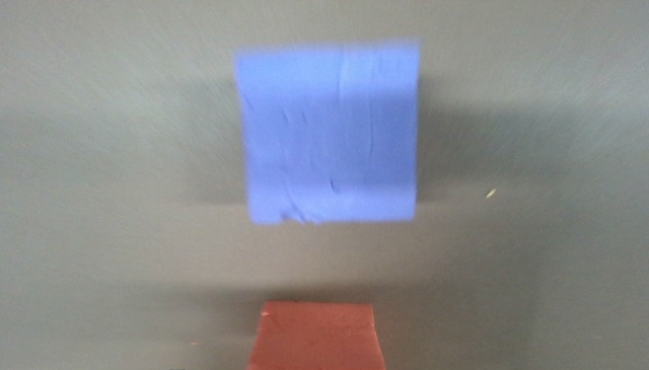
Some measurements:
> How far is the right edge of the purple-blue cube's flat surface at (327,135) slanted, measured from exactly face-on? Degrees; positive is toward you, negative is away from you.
0
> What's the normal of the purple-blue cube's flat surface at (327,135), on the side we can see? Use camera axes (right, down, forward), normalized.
(0.00, 0.13, -0.99)
